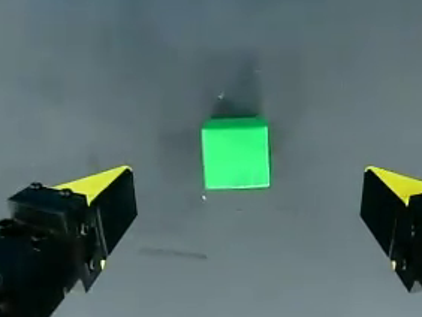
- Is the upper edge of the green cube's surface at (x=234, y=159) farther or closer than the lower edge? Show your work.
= Normal (right, down, forward): x=-0.12, y=0.25, z=-0.96
Result: closer
